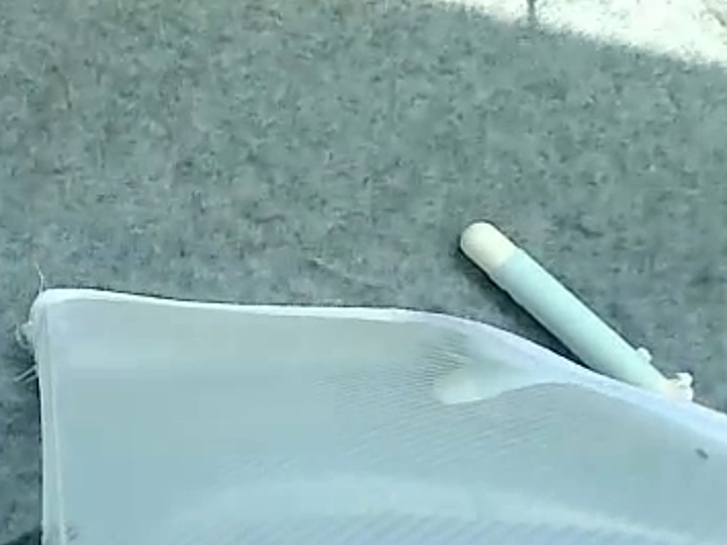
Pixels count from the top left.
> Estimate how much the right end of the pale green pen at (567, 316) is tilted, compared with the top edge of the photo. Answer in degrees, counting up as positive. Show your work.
Ends: right (677, 408); left (465, 230)
Result: -40
